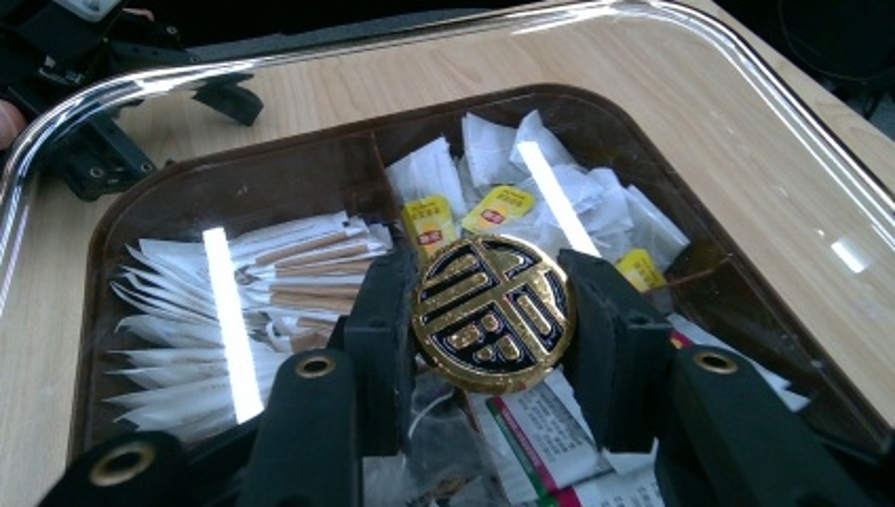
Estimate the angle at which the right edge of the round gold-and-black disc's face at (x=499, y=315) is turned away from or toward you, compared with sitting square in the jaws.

toward by 6 degrees

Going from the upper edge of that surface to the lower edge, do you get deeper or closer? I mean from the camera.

closer

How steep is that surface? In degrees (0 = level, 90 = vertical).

7 degrees

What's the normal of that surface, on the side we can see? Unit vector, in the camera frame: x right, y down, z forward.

x=-0.10, y=-0.58, z=-0.81

